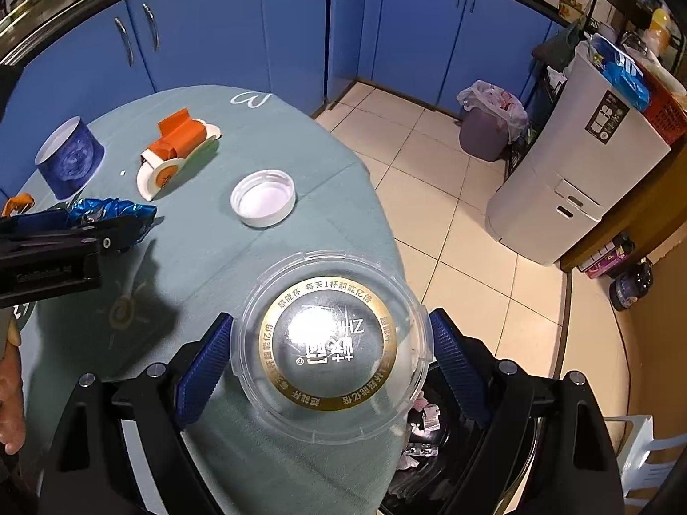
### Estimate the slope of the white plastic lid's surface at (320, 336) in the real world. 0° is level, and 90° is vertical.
6°

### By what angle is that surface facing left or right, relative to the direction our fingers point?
1° left

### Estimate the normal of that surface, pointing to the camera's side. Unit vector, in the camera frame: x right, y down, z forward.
x=0.03, y=-0.36, z=-0.93

